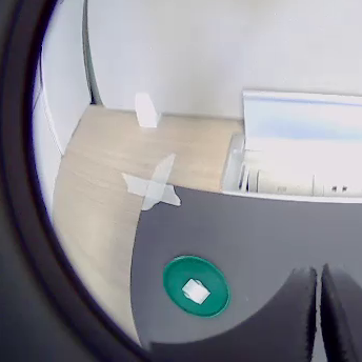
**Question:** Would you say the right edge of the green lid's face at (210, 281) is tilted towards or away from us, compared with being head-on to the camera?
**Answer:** Towards us

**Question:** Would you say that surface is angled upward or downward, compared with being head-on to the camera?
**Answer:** Upward

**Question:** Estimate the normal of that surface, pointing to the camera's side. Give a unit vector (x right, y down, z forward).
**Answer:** (-0.25, -0.59, -0.76)

